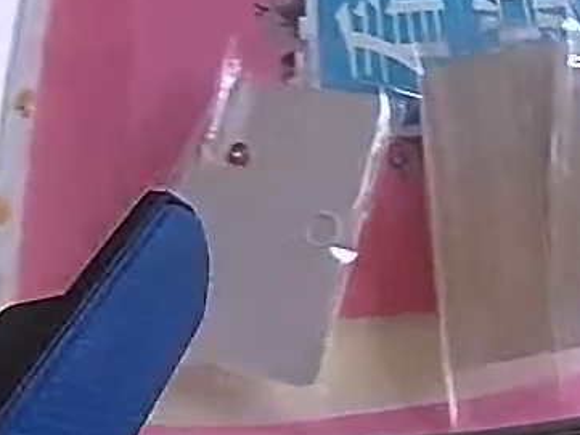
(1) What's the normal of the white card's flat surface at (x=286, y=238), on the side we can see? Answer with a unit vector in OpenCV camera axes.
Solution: x=-0.23, y=-0.35, z=-0.91
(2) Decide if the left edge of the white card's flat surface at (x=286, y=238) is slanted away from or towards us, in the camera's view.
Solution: away
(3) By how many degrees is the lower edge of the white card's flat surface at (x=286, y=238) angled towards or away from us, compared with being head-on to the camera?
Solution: towards by 20°
